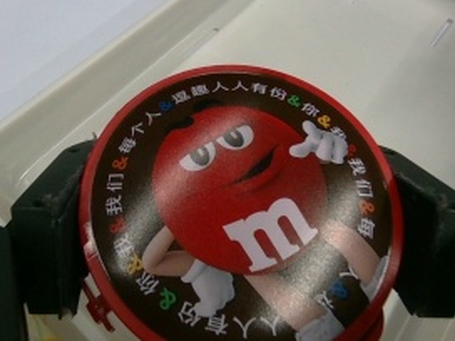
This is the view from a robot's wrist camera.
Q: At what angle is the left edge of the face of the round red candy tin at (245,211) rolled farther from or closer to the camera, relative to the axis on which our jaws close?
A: closer by 3 deg
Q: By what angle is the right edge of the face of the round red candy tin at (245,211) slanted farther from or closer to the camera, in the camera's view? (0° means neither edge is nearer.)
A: farther by 11 deg
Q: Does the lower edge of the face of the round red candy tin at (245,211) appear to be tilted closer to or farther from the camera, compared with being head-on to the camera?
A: closer
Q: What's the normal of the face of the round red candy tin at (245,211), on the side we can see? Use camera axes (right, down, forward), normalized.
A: [0.13, -0.34, -0.93]
